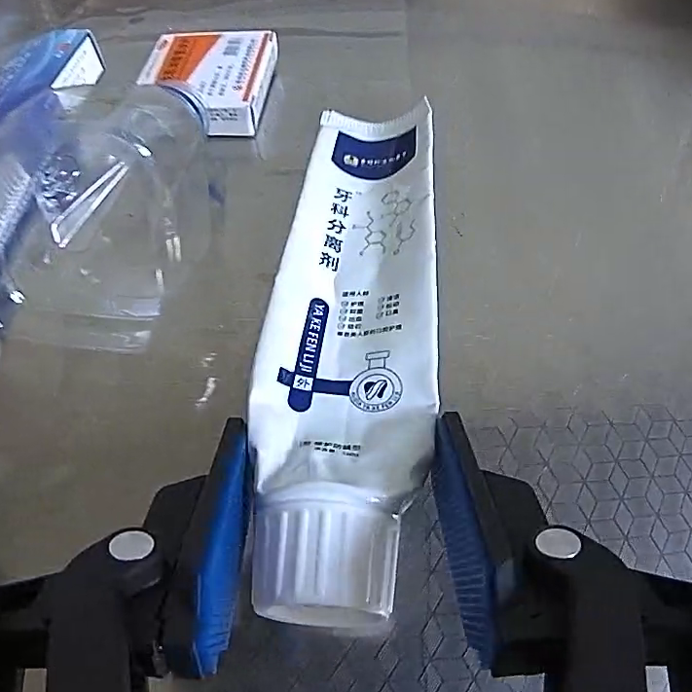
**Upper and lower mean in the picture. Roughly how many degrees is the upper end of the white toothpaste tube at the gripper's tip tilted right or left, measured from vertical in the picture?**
8° right

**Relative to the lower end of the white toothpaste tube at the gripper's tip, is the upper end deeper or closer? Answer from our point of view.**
Deeper

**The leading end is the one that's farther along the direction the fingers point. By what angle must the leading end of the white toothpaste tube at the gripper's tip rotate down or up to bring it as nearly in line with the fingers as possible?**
Turn it 30° down

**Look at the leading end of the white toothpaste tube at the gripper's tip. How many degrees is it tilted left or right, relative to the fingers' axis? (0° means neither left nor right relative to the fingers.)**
7° right

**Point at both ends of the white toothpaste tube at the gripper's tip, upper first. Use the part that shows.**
(382, 94) and (305, 631)

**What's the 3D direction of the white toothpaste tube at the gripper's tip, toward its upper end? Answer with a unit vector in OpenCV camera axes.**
[0.11, -0.77, 0.63]

